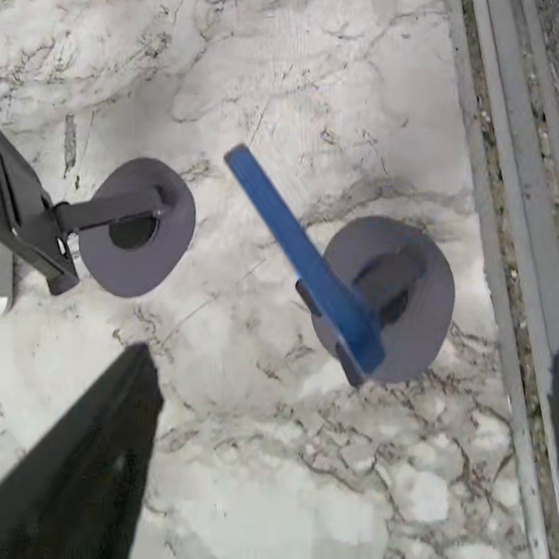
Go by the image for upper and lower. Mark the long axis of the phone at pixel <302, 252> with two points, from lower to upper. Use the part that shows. <380, 365> and <231, 149>
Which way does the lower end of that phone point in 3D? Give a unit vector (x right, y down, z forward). x=0.59, y=0.79, z=-0.19
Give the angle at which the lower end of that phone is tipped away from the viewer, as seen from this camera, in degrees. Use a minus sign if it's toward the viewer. -12
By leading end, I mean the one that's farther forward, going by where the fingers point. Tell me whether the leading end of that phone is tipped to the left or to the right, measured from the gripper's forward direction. To the left.
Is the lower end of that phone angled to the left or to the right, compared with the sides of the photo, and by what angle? 35° to the right.
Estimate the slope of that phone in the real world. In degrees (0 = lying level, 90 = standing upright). 1°.
